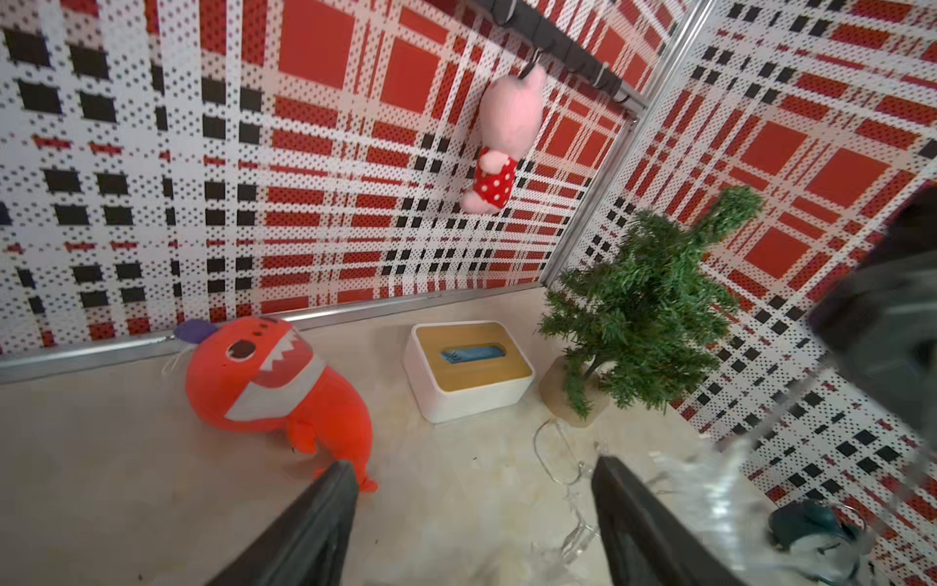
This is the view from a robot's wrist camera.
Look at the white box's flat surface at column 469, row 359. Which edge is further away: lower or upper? The upper edge.
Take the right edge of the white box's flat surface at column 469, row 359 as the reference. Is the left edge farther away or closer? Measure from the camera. Closer.
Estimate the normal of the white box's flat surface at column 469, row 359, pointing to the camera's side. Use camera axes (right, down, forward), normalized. x=0.36, y=-0.78, z=-0.52
